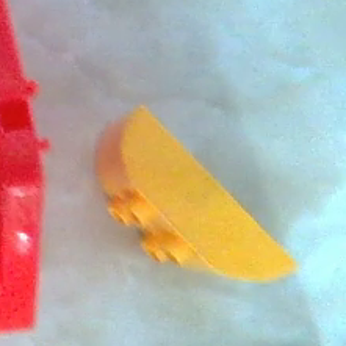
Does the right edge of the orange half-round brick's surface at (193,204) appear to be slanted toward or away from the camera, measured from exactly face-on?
away from the camera
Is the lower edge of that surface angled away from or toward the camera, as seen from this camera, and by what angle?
toward the camera by 3 deg
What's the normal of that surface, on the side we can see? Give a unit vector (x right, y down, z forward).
(0.33, -0.10, -0.94)
